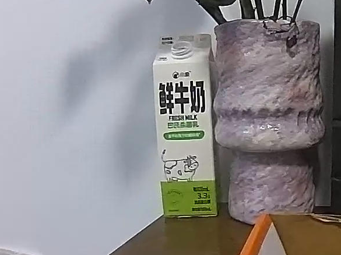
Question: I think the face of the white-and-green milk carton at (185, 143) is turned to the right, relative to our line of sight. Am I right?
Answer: no

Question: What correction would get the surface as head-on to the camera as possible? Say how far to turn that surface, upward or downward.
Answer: turn it 9° up

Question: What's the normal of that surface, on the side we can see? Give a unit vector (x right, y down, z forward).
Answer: x=-0.22, y=0.12, z=-0.97

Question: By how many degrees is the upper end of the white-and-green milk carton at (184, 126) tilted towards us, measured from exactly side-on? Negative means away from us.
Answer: 6

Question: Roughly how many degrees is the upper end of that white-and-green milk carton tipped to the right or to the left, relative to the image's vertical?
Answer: 4° left

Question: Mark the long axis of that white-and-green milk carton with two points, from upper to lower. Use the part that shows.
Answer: (180, 35) and (192, 216)

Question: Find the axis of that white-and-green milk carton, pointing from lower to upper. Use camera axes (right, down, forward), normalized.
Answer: x=-0.08, y=-0.99, z=-0.09

